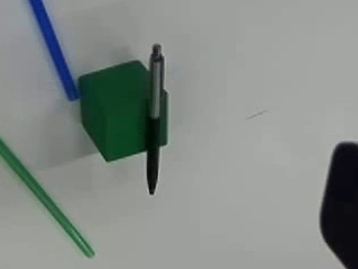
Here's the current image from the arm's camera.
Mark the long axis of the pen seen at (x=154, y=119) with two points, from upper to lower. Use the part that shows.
(x=158, y=45) and (x=151, y=193)
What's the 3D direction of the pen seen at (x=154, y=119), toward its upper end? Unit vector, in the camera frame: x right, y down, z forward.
(0.06, -0.75, -0.66)
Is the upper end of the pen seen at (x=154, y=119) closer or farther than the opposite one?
Closer.
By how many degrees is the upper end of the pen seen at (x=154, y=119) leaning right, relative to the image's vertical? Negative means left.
3
